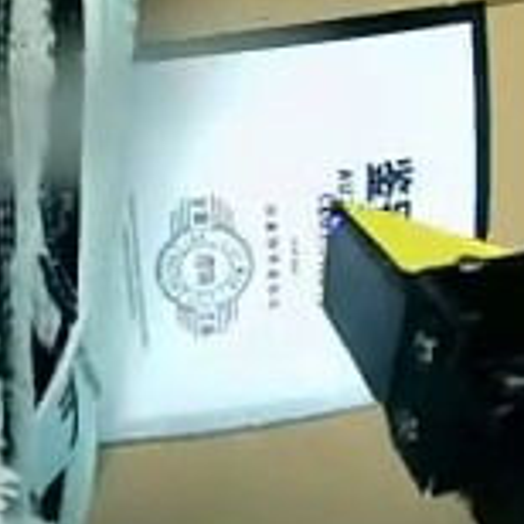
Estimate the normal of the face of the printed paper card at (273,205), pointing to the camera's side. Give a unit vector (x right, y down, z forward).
(0.14, 0.40, -0.91)
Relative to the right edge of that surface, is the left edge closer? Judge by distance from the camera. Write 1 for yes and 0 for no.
1
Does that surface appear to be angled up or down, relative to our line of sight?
down
